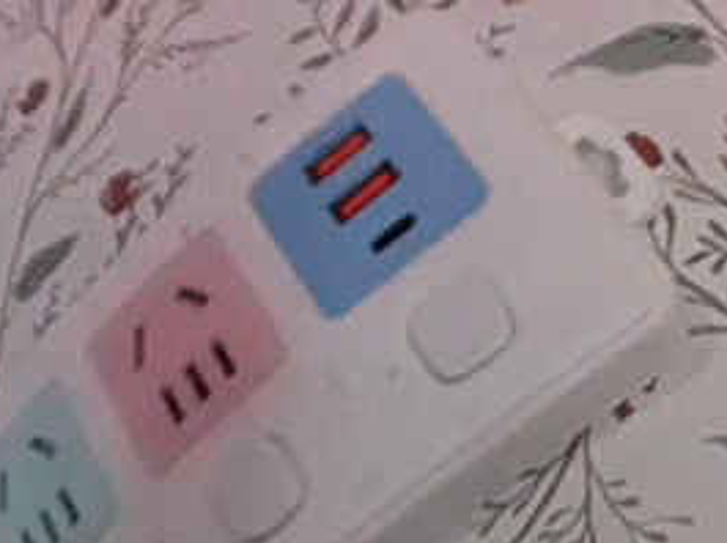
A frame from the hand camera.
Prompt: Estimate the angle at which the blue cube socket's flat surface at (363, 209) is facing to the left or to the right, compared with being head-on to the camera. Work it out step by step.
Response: Normal (right, down, forward): (-0.42, -0.31, -0.85)
Result: Left by 27 degrees

